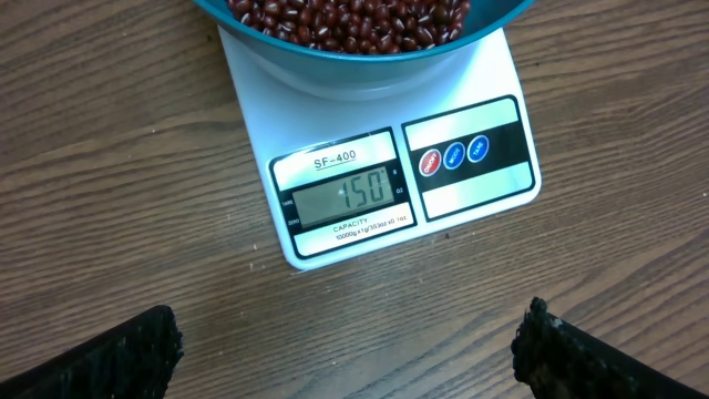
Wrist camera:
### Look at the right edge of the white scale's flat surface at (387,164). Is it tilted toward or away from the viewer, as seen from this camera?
Away from the viewer.

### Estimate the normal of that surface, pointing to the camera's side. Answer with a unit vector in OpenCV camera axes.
(0.11, 0.04, -0.99)

